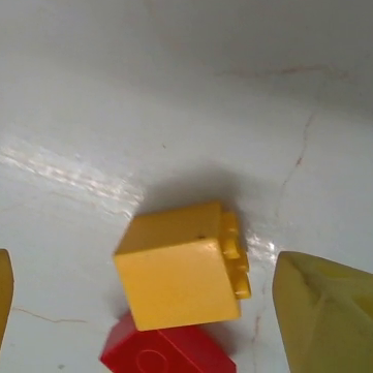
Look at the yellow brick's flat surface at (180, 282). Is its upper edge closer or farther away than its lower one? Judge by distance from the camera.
closer
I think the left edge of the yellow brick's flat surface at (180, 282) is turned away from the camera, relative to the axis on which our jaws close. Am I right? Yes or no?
yes
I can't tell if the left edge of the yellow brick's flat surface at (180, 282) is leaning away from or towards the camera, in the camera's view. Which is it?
away from the camera
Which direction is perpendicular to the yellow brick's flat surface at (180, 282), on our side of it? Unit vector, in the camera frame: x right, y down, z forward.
x=-0.12, y=0.37, z=-0.92
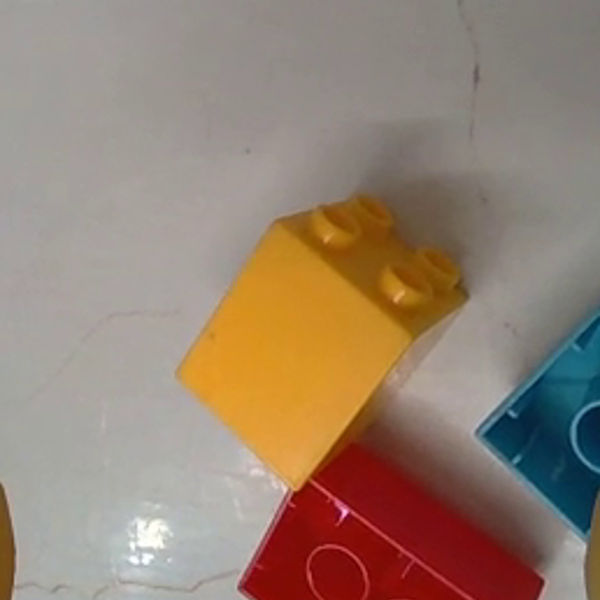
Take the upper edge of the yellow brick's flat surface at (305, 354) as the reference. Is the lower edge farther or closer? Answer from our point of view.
farther
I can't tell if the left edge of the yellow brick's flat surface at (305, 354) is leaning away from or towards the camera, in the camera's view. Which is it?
away from the camera
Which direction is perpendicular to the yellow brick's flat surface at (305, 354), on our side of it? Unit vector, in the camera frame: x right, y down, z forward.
x=-0.45, y=0.21, z=-0.87
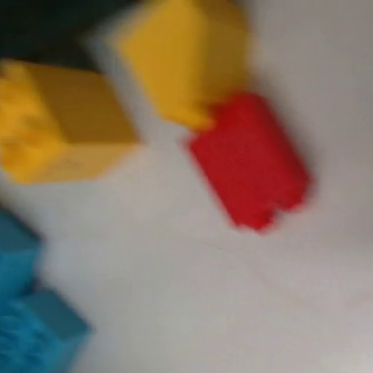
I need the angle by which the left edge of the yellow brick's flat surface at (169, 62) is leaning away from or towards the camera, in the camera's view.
away from the camera by 39°
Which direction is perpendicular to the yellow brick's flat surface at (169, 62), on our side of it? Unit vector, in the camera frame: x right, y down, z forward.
x=-0.62, y=0.14, z=-0.78
